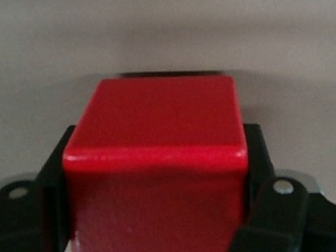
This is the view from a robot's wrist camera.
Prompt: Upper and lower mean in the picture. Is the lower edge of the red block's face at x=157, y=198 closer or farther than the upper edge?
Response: farther

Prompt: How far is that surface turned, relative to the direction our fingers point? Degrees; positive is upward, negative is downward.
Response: -7

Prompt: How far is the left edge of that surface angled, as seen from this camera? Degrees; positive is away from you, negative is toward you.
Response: 5

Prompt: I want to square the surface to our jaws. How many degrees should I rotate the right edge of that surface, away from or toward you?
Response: 0°

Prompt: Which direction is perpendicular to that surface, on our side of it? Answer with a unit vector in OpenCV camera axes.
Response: (-0.06, 0.50, -0.86)

